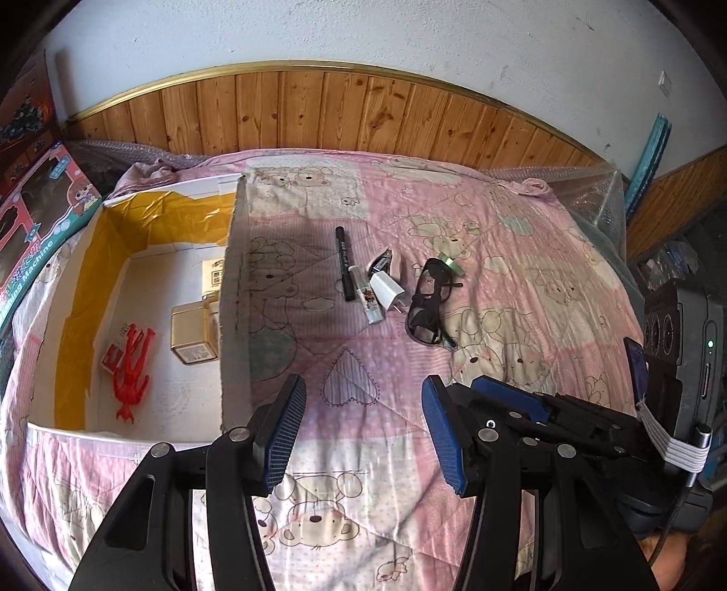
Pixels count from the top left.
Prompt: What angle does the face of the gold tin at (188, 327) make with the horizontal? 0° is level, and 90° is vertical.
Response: 5°

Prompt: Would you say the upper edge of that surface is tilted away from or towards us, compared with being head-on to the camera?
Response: away

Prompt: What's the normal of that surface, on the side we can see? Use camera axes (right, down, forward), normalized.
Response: x=0.23, y=-0.55, z=-0.80

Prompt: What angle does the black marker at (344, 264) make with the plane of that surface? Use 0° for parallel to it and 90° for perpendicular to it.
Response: 2°

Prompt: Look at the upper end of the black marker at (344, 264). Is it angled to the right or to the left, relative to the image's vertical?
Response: left

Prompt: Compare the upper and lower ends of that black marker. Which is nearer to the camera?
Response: lower

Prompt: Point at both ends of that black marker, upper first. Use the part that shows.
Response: (339, 226) and (350, 301)

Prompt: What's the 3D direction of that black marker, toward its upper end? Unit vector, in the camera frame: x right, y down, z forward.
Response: x=-0.16, y=-0.82, z=0.55

